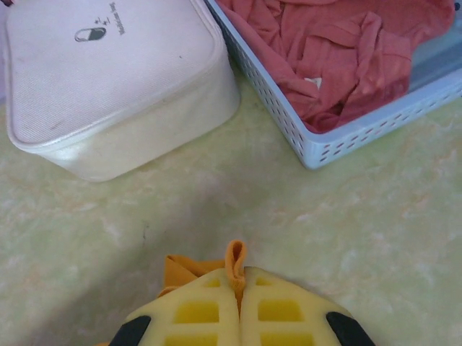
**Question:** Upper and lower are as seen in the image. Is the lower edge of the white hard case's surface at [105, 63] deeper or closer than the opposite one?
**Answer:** closer

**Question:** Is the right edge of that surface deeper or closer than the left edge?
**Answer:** closer

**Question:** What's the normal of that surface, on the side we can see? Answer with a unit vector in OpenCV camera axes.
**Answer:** (-0.19, -0.38, -0.90)

